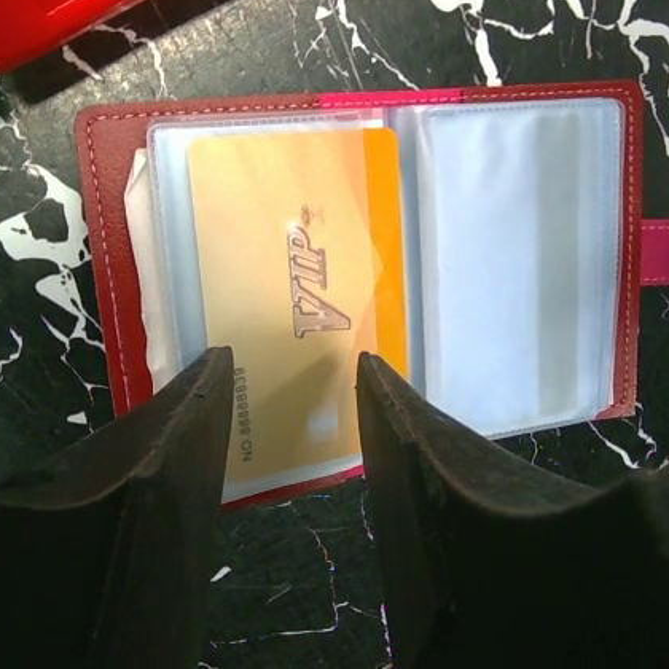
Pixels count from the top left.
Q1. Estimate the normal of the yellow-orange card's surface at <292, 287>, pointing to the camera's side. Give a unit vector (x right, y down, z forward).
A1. [0.33, 0.23, -0.92]

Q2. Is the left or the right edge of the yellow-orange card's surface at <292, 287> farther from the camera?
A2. the right edge

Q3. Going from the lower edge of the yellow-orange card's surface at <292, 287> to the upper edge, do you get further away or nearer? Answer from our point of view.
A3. nearer

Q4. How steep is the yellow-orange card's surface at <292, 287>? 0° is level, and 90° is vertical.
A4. 1°

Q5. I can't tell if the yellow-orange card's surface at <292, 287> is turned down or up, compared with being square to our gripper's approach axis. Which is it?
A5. up

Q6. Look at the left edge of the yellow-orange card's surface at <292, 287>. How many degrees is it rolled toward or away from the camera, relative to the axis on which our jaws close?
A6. toward the camera by 16°

